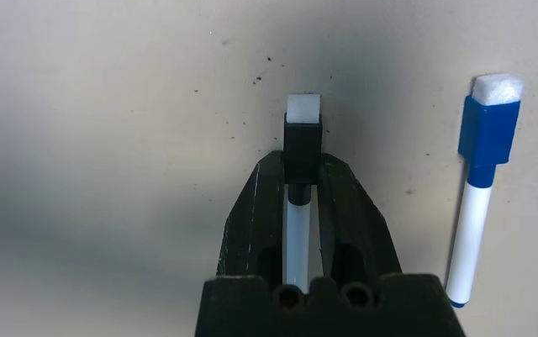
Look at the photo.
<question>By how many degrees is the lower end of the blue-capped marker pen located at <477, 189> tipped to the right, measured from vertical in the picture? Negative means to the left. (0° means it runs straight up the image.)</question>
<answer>-11</answer>
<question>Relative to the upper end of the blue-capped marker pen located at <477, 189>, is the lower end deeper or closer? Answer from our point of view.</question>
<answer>Deeper</answer>
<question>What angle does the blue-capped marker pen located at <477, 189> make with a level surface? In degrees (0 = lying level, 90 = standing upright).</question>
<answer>0°</answer>
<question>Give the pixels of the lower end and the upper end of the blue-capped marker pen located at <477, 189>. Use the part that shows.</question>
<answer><455, 306> and <499, 74></answer>
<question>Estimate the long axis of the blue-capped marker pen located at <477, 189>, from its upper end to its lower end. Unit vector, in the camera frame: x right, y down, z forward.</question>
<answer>x=0.12, y=0.85, z=0.52</answer>
